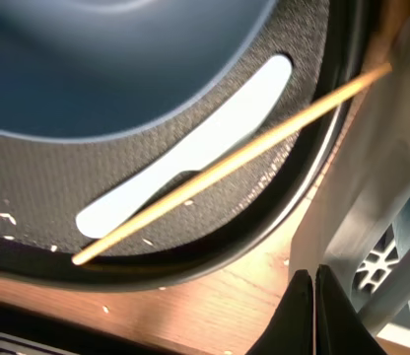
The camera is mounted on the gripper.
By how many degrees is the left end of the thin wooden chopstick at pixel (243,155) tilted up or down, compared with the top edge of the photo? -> Down by 32 degrees
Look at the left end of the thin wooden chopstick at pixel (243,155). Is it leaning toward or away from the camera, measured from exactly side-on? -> Away
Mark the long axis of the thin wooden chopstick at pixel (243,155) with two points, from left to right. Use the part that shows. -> (73,262) and (390,64)
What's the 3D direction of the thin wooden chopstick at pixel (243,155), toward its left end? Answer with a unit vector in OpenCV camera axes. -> (-0.63, 0.41, 0.66)
